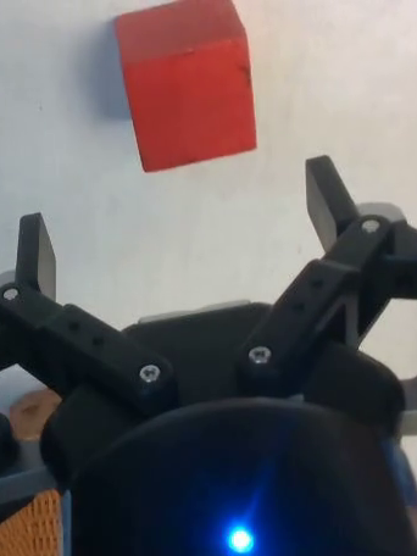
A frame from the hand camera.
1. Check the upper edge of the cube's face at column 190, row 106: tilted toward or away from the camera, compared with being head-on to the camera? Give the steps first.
Normal (right, down, forward): (0.16, 0.63, -0.76)
Result: Toward the camera
